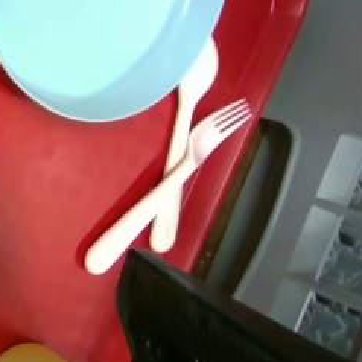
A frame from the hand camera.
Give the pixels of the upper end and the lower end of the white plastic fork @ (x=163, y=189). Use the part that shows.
(x=243, y=99) and (x=89, y=271)
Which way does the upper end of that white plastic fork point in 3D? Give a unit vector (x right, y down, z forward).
[0.56, -0.71, 0.42]
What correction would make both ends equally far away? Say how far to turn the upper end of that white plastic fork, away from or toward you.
Turn it toward me by 24 degrees
